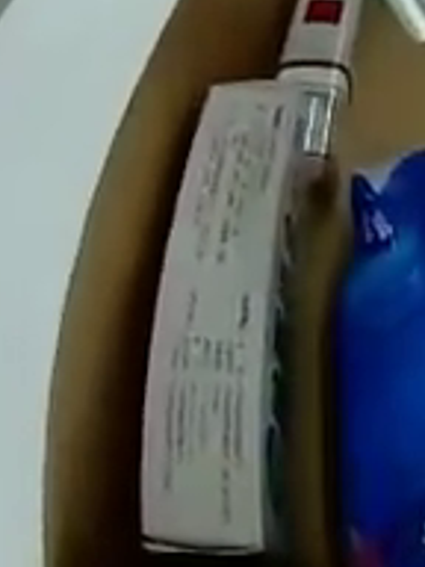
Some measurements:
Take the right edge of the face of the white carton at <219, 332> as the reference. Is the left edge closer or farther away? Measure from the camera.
farther away

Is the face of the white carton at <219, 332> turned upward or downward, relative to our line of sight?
up

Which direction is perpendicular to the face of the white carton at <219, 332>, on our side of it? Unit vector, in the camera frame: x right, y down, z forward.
[-0.22, -0.44, -0.87]

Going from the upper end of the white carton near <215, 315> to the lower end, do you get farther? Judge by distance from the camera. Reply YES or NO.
NO

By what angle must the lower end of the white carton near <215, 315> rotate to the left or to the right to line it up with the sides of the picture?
turn it right by 5 degrees

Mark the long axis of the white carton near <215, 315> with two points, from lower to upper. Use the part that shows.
<213, 555> and <258, 79>

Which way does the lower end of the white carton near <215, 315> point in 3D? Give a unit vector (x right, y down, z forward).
[-0.15, 0.90, -0.42]

